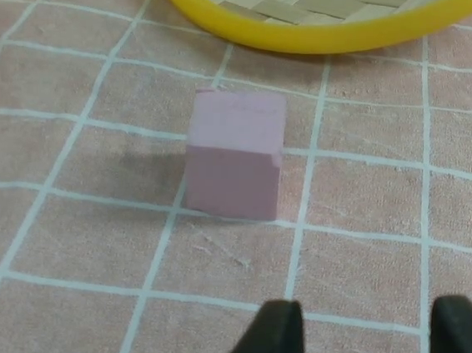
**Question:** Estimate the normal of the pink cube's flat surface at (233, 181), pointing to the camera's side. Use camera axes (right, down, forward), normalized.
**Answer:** (-0.18, 0.70, -0.70)

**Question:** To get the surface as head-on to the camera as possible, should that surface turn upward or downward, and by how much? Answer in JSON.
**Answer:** {"turn": "up", "degrees": 45}

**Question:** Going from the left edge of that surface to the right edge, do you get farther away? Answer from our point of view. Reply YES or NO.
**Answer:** NO

